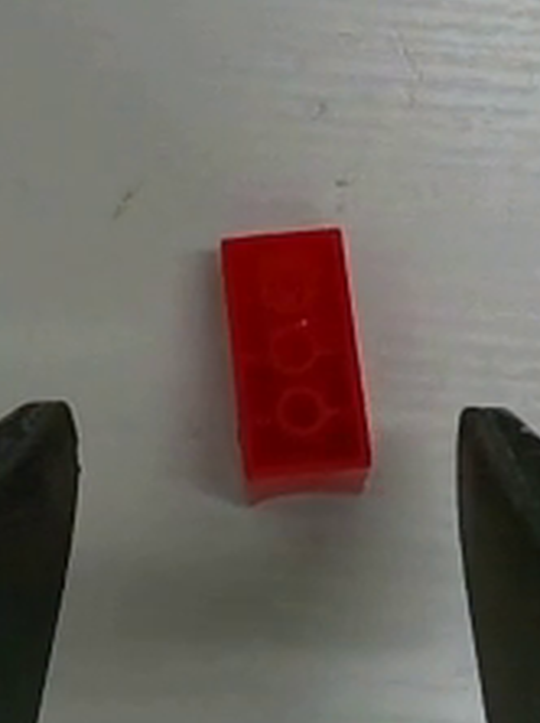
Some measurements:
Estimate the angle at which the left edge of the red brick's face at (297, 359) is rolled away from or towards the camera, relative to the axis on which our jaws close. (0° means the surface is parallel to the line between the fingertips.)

0°

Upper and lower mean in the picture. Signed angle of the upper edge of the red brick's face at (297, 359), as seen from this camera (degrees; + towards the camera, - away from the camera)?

-13

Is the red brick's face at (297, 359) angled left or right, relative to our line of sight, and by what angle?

left by 1°

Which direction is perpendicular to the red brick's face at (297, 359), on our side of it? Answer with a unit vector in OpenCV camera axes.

(-0.05, -0.23, -0.97)

